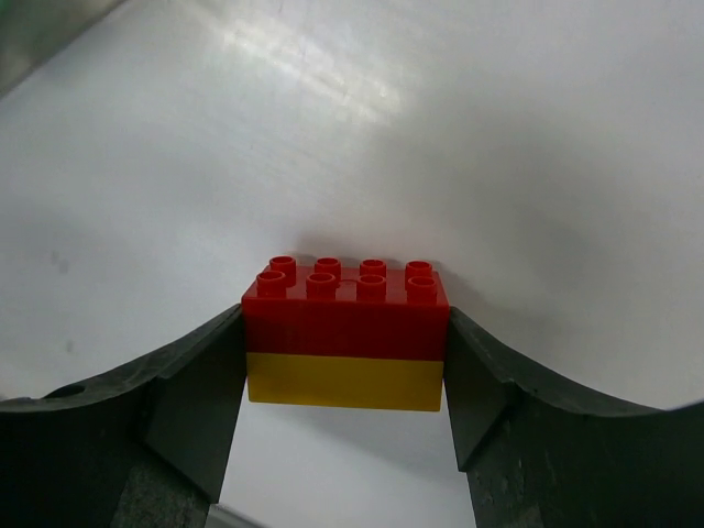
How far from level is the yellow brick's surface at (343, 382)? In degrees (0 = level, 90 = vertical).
7°
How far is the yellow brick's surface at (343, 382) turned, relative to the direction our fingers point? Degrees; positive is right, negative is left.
-2
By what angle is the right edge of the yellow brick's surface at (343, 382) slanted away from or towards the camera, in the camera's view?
Towards by 5°
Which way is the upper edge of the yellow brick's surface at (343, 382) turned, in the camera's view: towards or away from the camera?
Towards
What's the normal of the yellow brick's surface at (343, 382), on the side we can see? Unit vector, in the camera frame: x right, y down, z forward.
[-0.06, 0.37, -0.93]
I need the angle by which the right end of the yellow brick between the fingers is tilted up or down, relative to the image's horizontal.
Down by 3°
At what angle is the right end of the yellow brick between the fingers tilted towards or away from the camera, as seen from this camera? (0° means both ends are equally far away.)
Towards by 3°
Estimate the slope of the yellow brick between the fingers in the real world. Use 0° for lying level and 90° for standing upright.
4°
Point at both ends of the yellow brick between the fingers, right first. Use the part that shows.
(442, 388) and (245, 377)
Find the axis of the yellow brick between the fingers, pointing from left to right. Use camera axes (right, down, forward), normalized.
[1.00, 0.05, -0.05]
